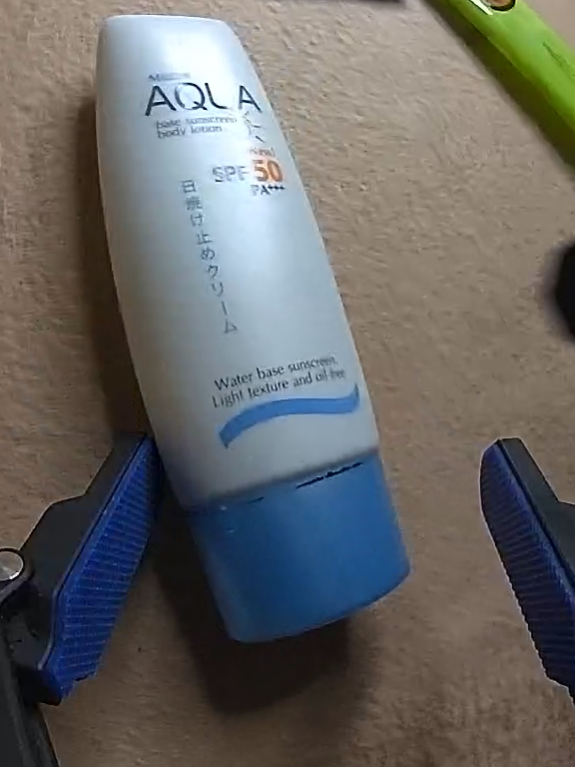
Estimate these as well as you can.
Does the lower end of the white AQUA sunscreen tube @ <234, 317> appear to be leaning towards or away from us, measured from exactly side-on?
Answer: towards us
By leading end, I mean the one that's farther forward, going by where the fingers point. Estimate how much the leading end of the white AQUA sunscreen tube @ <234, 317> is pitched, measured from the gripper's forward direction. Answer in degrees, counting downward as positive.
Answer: -60
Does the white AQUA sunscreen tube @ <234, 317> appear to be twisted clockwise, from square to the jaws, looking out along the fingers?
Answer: no
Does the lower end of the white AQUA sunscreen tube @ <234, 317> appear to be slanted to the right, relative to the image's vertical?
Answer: yes
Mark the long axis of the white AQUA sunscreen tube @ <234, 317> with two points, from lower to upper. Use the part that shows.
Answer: <322, 626> and <165, 4>
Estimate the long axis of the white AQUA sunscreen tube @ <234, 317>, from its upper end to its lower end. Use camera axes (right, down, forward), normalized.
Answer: [0.26, 0.96, -0.10]
